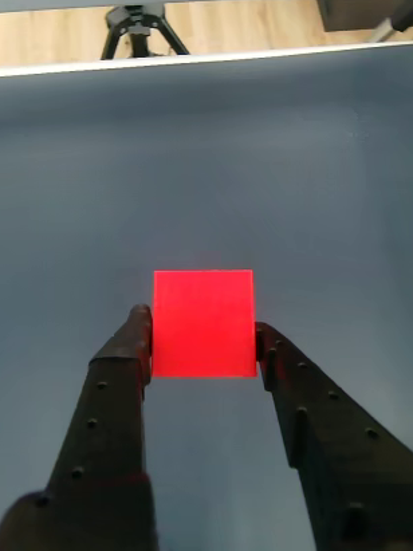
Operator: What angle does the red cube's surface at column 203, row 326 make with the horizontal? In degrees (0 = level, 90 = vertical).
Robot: 6°
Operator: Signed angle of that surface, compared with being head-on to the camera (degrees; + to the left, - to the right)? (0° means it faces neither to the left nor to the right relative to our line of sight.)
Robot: 1
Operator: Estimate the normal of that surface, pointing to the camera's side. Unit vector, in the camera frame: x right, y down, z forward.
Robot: x=-0.01, y=-0.04, z=-1.00
